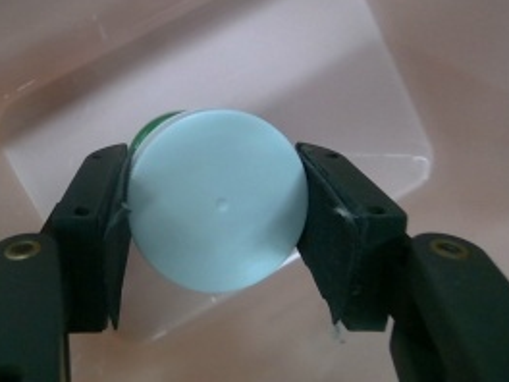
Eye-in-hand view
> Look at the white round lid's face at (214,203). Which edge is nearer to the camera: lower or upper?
upper
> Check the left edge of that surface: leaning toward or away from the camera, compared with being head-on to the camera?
toward
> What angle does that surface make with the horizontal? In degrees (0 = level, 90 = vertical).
3 degrees
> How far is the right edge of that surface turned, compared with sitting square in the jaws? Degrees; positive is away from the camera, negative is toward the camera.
4
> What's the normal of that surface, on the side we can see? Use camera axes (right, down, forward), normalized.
[0.26, 0.15, -0.95]
